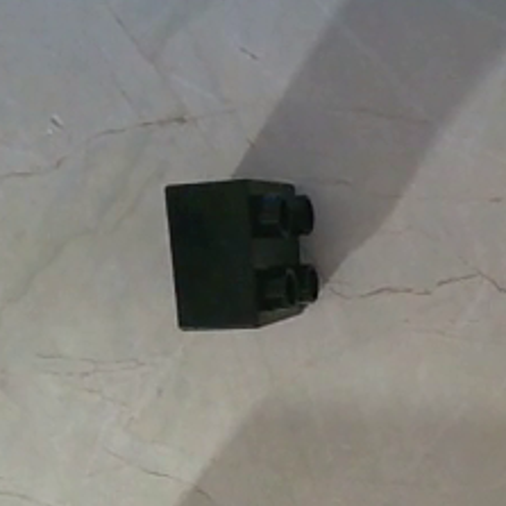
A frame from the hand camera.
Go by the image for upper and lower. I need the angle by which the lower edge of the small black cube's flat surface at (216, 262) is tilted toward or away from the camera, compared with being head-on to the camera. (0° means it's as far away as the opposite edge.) away by 2°
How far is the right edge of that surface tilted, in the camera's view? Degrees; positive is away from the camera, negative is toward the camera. -23
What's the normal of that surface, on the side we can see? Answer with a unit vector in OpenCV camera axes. (-0.36, 0.03, -0.93)
